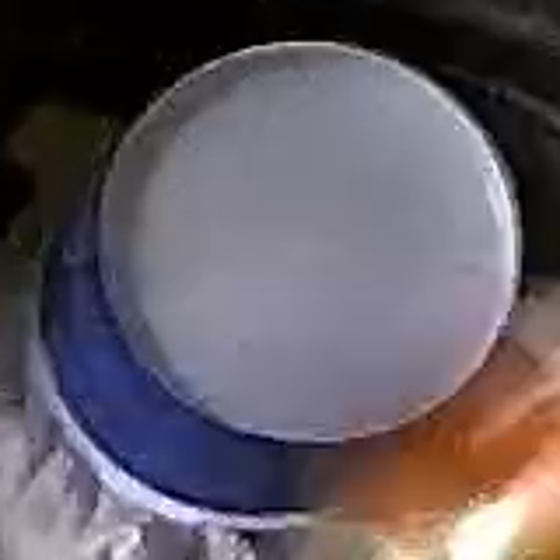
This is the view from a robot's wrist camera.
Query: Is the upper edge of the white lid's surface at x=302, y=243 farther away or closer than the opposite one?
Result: Farther away
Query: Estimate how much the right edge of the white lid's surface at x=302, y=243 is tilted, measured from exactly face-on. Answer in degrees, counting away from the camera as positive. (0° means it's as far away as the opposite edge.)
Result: 1
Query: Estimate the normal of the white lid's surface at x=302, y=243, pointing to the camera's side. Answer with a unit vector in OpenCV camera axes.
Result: (0.01, -0.15, -0.99)
